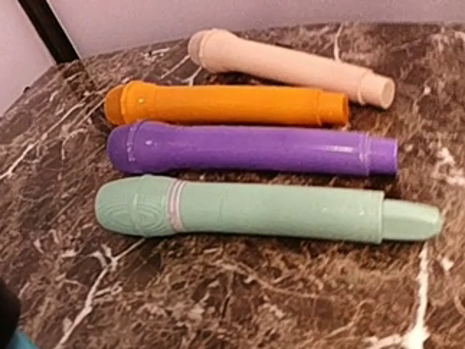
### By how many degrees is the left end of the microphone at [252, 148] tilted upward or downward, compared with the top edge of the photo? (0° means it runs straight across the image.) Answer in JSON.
{"direction": "up", "degrees": 1}

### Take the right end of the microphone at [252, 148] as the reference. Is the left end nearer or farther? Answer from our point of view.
farther

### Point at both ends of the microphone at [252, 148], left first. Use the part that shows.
[107, 151] and [397, 157]

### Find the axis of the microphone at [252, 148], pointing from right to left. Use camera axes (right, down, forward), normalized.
(-0.93, -0.02, 0.37)

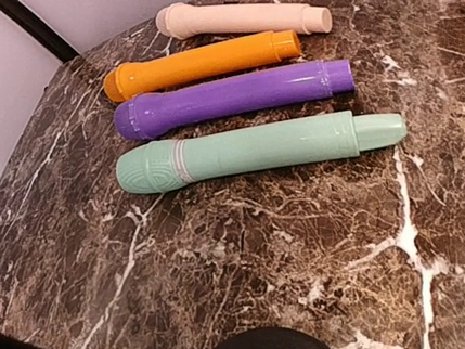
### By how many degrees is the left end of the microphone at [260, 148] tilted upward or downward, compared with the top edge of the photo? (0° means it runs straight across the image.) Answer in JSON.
{"direction": "down", "degrees": 10}

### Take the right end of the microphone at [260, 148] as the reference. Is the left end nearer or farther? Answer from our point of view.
farther

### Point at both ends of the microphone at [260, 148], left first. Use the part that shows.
[117, 177] and [405, 127]

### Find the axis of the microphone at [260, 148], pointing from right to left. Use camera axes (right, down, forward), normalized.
(-0.93, 0.16, 0.33)

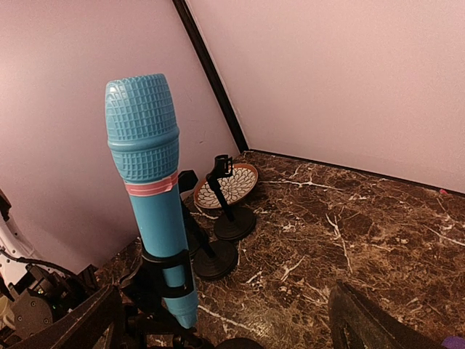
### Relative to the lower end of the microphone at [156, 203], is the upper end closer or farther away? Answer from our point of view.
closer

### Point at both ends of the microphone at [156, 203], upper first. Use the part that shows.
[135, 77] and [190, 327]

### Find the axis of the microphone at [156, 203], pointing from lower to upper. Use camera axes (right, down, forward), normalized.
(-0.04, -0.90, -0.44)

